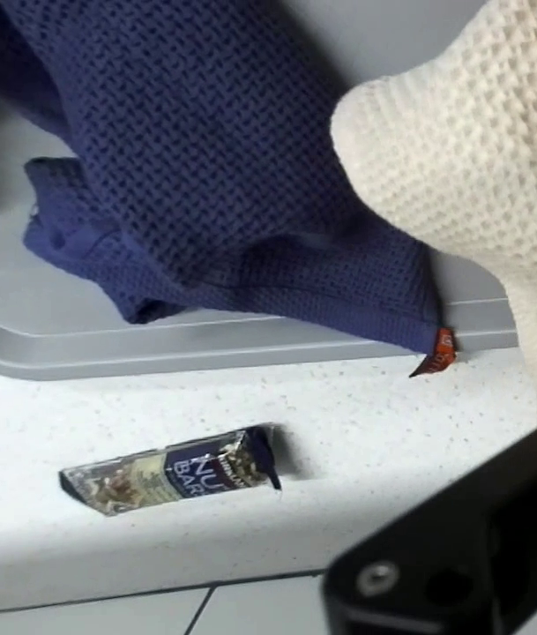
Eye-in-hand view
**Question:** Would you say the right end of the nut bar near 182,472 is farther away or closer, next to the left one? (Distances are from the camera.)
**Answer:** Closer.

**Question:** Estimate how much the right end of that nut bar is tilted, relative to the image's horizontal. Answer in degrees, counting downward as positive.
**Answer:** -14

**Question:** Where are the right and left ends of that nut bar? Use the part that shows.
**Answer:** 285,446 and 61,502

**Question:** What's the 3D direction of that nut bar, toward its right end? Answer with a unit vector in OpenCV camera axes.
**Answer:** x=0.76, y=-0.25, z=-0.60

